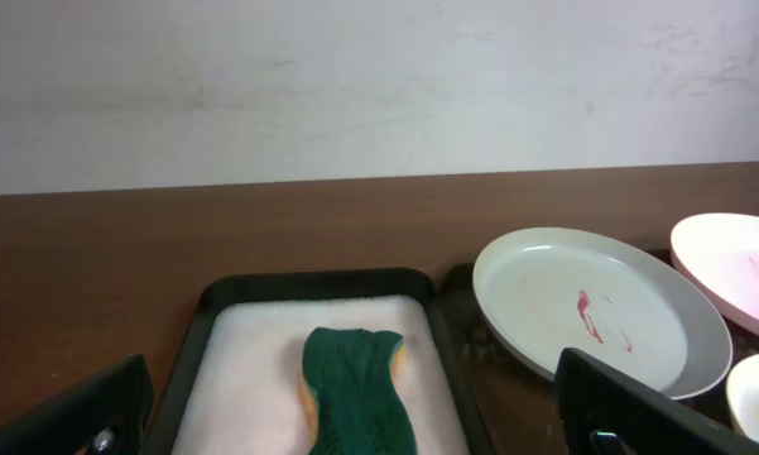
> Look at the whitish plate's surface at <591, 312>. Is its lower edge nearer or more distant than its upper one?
nearer
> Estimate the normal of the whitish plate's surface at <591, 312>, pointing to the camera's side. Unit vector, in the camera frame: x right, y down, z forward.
[0.03, -0.80, -0.59]
